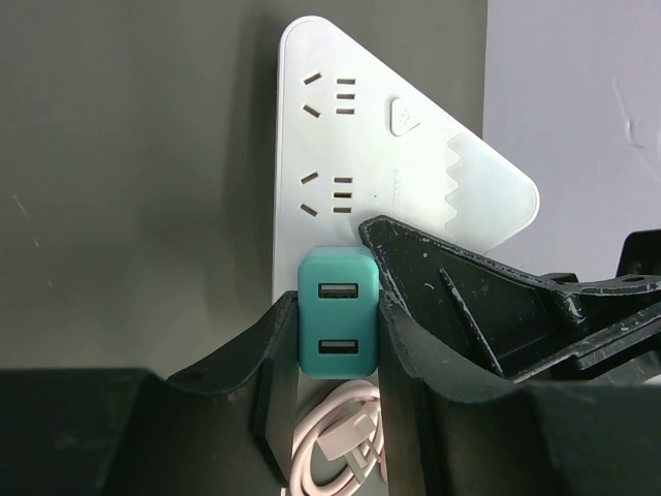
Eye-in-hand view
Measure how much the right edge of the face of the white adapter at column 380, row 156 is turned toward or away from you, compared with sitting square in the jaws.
3° away from me
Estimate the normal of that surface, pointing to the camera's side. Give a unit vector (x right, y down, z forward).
[0.01, 0.11, -0.99]
